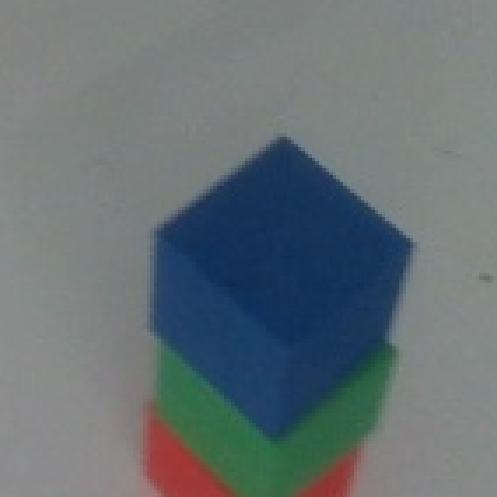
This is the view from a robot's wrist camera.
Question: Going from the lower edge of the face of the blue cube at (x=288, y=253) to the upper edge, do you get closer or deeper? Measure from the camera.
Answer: deeper

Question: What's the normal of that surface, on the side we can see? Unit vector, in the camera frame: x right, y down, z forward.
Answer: (0.08, -0.58, -0.81)

